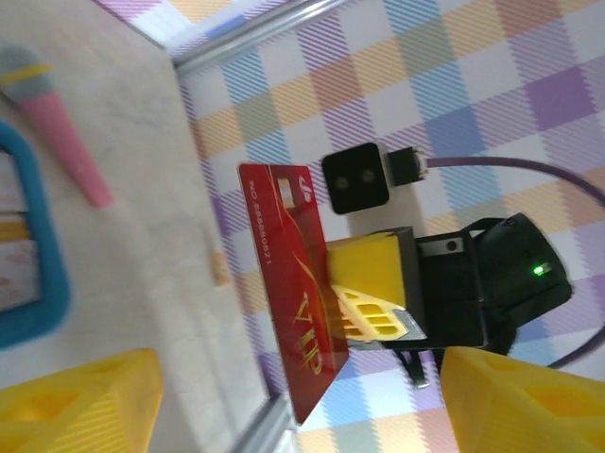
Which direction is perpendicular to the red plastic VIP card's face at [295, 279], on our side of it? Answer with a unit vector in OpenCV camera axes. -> x=0.87, y=-0.16, z=-0.46
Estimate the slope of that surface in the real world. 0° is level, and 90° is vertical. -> 15°
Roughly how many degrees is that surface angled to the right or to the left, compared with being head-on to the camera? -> right by 60°
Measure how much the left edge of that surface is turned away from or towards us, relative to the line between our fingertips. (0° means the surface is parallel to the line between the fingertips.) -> towards by 60°
